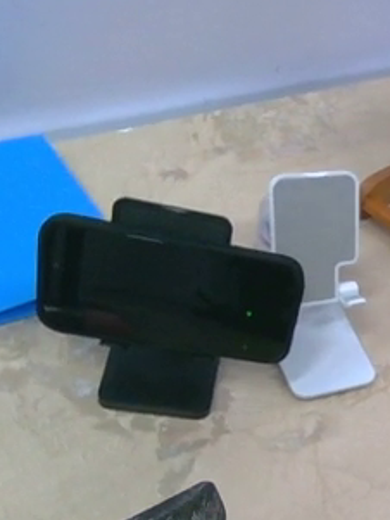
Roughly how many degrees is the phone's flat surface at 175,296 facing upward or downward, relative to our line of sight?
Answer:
downward by 25 degrees
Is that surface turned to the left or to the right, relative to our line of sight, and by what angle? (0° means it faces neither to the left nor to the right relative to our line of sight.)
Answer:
to the left by 8 degrees
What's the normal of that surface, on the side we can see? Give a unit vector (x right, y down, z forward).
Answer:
(-0.10, 0.38, -0.92)
